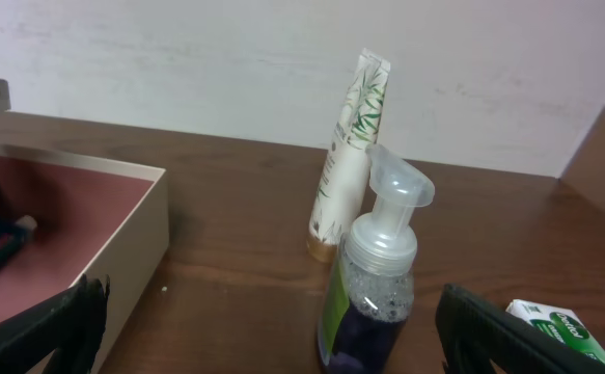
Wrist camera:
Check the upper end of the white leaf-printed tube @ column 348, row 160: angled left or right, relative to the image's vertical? right
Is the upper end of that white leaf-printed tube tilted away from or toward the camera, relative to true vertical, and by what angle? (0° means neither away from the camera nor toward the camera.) 4 degrees away from the camera
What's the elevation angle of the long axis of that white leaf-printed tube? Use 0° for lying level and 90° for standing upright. 86 degrees
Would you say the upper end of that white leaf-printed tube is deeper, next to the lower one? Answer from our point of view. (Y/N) N
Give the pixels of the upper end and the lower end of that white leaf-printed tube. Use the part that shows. column 378, row 51 and column 319, row 260
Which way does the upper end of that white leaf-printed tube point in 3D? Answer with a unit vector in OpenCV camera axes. (0.20, -0.87, -0.44)
